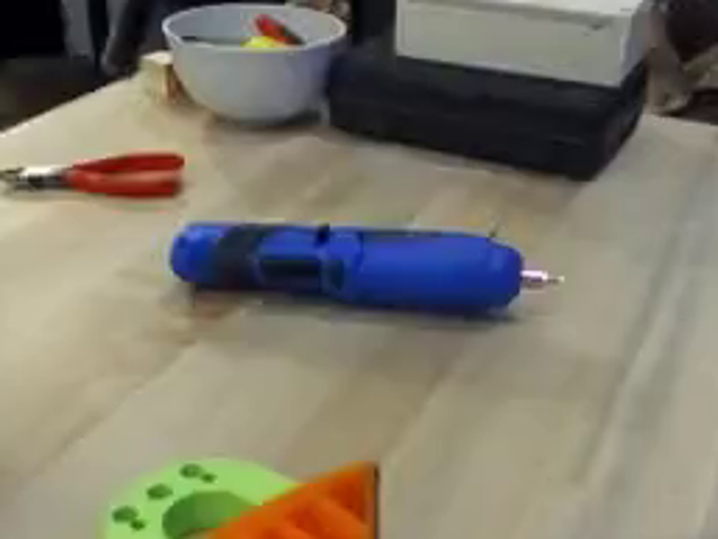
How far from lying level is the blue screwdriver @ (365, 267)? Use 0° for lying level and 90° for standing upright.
2 degrees
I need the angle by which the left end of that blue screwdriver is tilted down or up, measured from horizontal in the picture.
Up by 5 degrees
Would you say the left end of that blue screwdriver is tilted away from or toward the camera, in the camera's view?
Away
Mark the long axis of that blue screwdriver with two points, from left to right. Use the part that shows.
(171, 250) and (557, 283)
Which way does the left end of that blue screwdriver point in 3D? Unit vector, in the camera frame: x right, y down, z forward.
x=-0.98, y=-0.08, z=0.17
